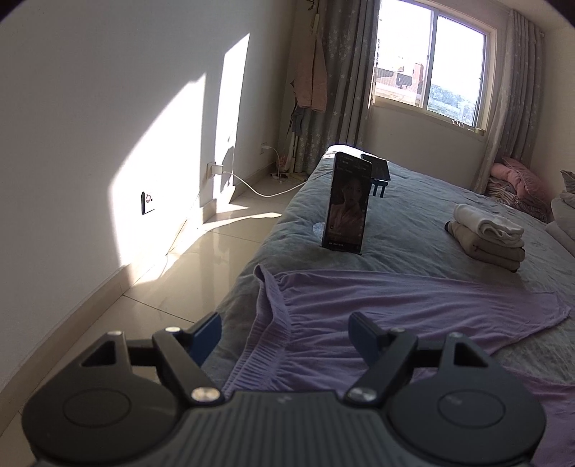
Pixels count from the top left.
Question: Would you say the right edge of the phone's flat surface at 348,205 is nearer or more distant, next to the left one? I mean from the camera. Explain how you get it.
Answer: Normal (right, down, forward): x=0.34, y=0.06, z=-0.94
Result: More distant.

